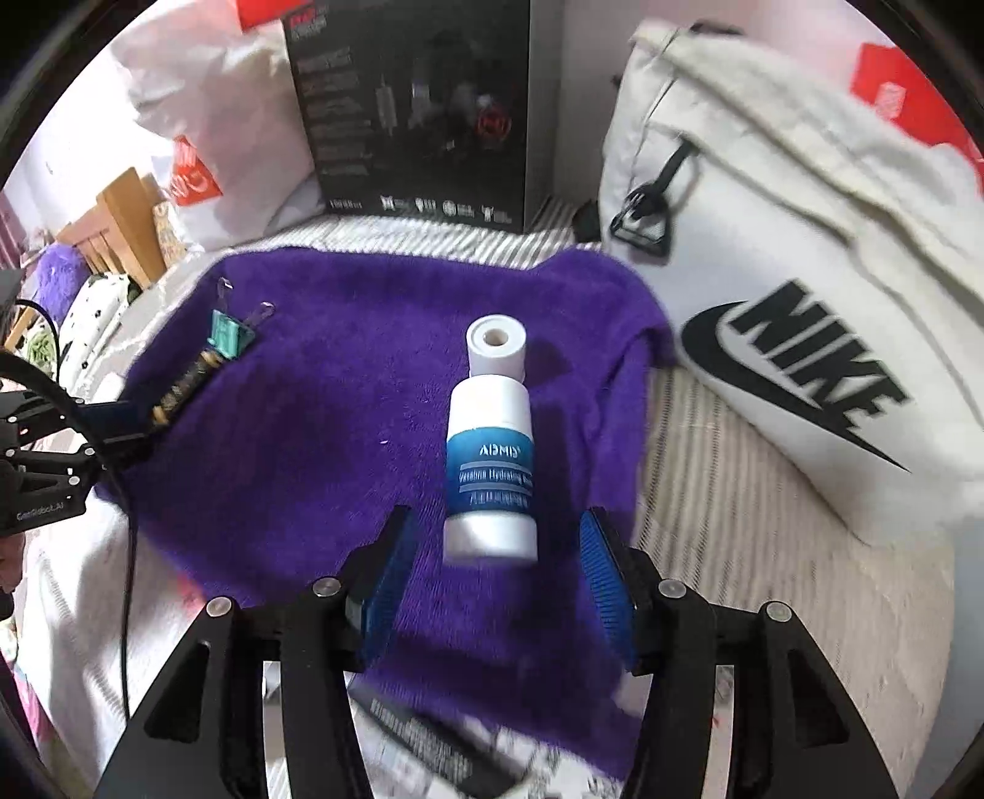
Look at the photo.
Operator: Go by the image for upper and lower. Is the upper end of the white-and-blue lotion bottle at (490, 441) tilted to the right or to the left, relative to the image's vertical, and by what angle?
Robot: Right by 4 degrees
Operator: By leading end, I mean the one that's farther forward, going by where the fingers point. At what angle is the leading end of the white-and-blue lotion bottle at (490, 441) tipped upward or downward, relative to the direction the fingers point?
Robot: Up by 39 degrees
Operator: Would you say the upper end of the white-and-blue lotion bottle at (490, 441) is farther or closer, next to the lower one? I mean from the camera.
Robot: Farther
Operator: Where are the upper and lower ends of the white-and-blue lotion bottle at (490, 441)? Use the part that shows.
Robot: (498, 315) and (482, 567)
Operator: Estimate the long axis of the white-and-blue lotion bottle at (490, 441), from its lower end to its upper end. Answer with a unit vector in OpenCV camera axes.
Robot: [0.05, -0.78, 0.62]
